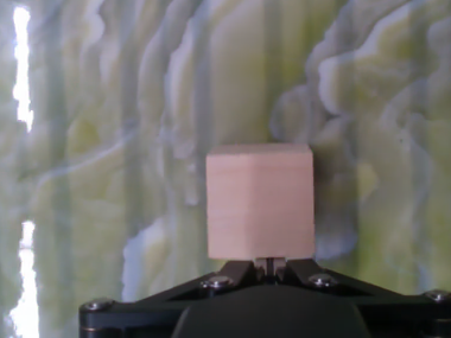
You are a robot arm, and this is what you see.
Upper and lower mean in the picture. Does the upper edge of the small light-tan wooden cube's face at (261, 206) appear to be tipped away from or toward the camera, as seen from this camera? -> Toward the camera
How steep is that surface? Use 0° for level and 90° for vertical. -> 1°
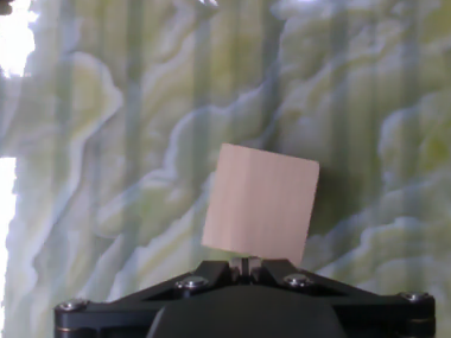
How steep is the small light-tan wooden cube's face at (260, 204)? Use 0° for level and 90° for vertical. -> 9°
